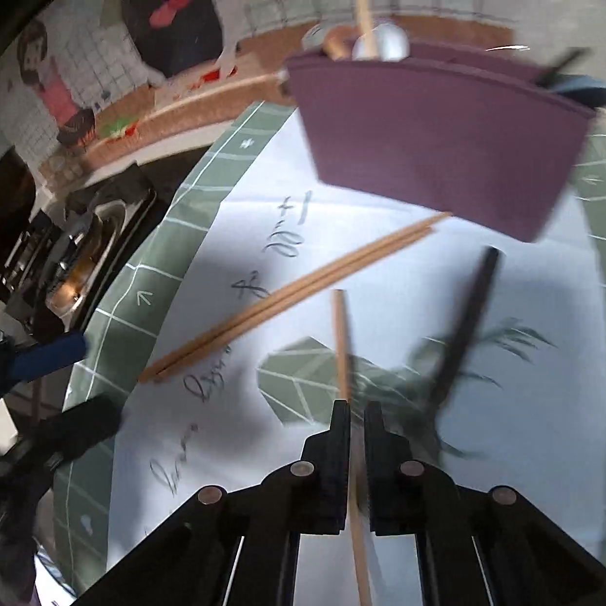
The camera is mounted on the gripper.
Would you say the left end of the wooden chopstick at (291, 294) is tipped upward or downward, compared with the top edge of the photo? Down
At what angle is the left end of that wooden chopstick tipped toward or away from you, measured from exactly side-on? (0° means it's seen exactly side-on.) Away by 6°
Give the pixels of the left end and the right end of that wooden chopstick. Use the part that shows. (141, 384) and (450, 216)
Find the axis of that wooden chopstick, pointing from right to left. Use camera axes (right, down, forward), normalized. [-0.88, 0.47, 0.06]
